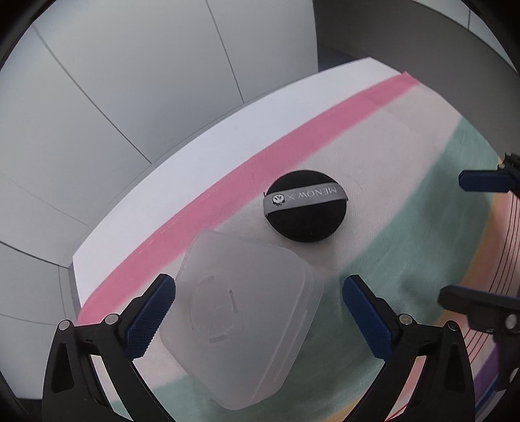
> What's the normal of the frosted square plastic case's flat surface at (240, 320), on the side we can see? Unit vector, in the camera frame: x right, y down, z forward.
x=-0.23, y=-0.36, z=-0.90
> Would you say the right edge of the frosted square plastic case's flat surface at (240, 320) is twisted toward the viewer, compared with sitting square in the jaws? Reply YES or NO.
YES
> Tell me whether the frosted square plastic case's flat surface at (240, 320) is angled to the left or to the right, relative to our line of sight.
Left.
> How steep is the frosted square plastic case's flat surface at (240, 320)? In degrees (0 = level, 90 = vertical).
3°.
